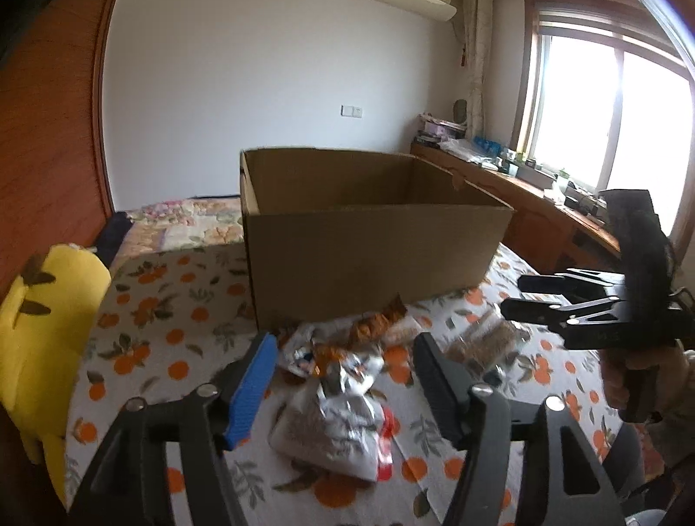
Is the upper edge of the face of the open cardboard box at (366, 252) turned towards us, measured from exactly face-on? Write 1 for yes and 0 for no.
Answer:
1
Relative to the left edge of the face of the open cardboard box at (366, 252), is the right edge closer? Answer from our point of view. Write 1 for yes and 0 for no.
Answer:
0
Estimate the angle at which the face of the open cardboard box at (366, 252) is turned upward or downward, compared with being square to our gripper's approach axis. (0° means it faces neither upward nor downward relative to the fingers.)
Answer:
25° down.
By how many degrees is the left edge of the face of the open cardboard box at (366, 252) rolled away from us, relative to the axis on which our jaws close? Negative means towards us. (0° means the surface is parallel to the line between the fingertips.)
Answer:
-21
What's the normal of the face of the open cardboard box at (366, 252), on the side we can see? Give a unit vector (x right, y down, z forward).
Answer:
x=0.37, y=0.59, z=-0.72
